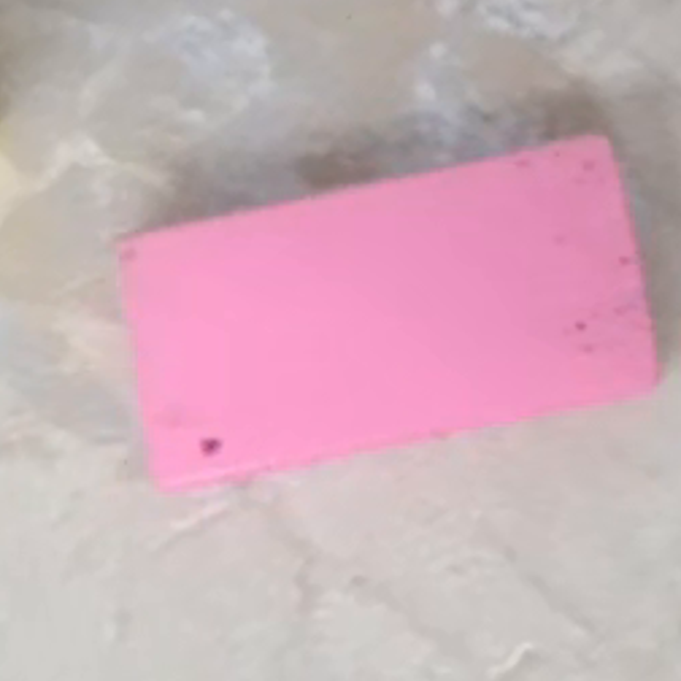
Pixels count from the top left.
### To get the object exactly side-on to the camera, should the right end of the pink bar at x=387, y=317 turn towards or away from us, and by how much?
turn it 1 degree away from us

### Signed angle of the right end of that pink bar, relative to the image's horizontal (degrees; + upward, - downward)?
13

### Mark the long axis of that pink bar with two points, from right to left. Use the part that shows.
x=639, y=258 and x=134, y=376

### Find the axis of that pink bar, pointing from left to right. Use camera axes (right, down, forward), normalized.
x=0.98, y=-0.21, z=-0.04

